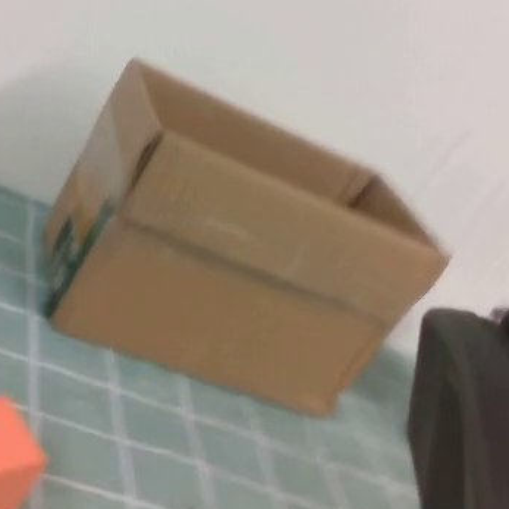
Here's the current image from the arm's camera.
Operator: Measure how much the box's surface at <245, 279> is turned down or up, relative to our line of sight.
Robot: 36° down
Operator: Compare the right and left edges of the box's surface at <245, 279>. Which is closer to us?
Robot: The left edge
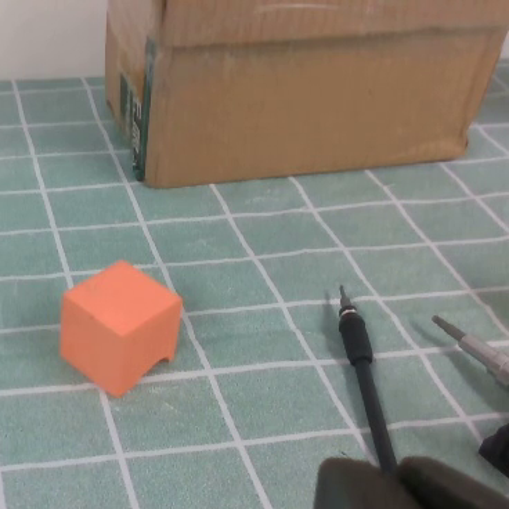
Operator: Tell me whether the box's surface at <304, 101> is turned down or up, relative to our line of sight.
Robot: Down
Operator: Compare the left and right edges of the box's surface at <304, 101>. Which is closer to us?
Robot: The left edge
